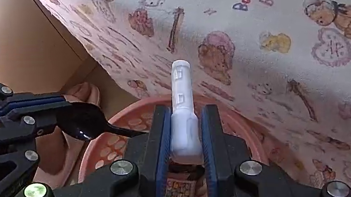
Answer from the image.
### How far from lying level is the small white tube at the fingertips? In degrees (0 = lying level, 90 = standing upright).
18°

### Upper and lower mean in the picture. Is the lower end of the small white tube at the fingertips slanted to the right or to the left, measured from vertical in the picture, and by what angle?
5° to the right

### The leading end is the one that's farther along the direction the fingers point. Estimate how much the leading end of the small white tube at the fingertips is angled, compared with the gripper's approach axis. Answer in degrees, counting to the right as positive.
-5

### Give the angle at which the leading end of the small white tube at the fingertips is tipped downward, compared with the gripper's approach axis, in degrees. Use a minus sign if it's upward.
-20

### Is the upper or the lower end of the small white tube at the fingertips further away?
The upper end

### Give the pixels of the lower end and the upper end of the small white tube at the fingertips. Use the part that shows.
(189, 165) and (179, 60)

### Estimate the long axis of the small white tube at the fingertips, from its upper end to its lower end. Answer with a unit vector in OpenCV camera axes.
x=0.05, y=0.72, z=-0.69

